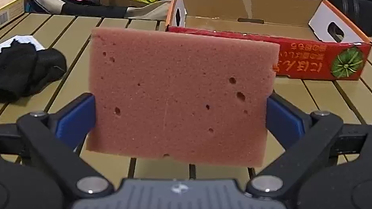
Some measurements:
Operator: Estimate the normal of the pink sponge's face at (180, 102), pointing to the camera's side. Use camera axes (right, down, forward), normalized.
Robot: (-0.03, 0.27, -0.96)
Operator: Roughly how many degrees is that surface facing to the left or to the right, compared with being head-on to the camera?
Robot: 3 degrees to the left
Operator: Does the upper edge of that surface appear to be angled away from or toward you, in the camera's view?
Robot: toward me
